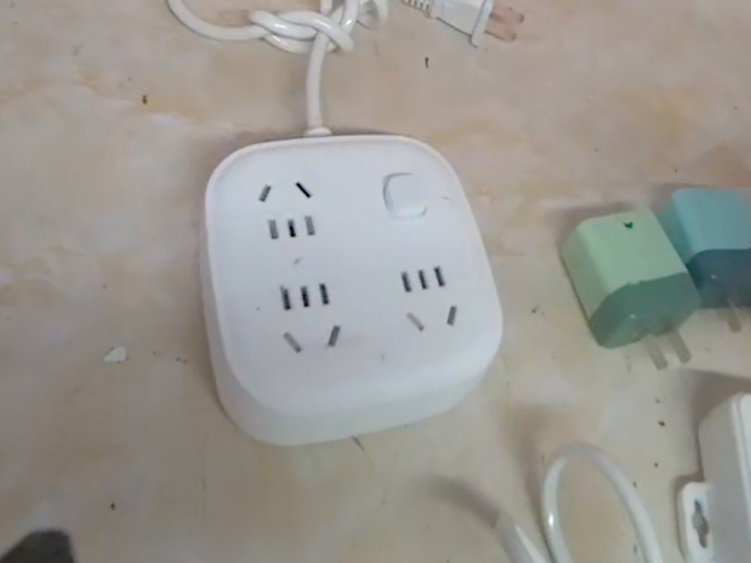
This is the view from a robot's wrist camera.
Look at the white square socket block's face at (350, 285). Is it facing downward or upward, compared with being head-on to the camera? upward
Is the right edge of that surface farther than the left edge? yes
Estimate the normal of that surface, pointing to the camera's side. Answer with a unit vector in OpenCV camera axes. x=0.24, y=-0.47, z=-0.85
